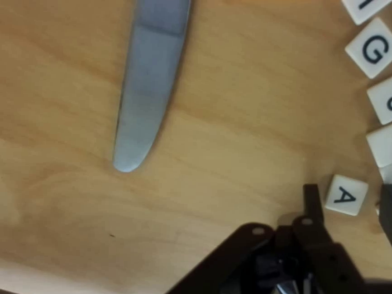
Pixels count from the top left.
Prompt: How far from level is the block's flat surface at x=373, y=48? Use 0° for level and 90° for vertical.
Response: 0°.

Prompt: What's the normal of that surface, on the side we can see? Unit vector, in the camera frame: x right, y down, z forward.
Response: [-0.28, 0.31, -0.91]

